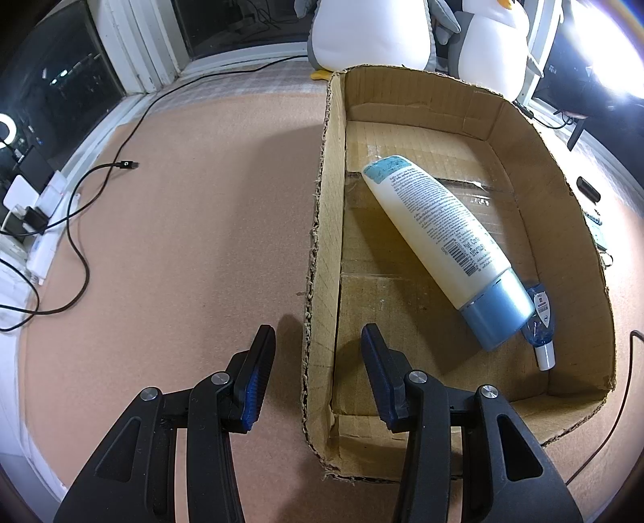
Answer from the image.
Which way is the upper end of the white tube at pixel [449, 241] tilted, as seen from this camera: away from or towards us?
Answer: Away from us
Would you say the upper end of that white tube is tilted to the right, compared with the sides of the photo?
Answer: Nope
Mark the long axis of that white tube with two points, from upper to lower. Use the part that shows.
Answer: [373, 158] and [511, 335]
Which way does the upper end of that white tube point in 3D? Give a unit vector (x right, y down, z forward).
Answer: (-0.42, -0.77, 0.48)
